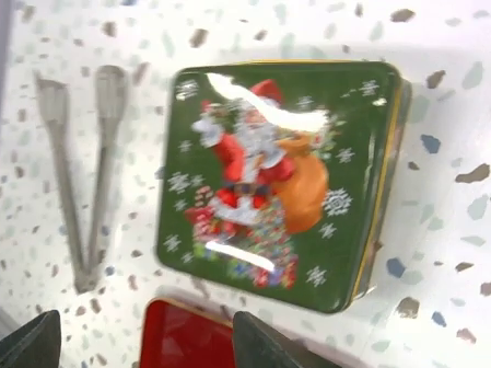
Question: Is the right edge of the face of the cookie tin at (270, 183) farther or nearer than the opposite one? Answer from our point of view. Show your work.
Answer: Normal (right, down, forward): (-0.43, -0.03, -0.90)
Result: nearer

